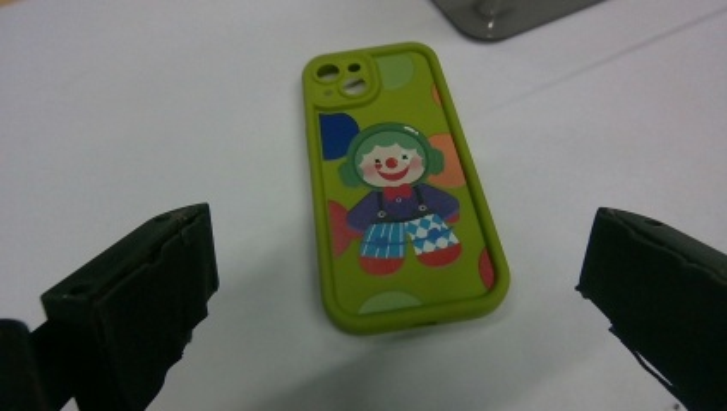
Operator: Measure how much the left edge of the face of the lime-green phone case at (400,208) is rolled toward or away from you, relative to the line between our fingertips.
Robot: 4° away
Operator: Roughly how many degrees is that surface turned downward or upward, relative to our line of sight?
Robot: 26° up
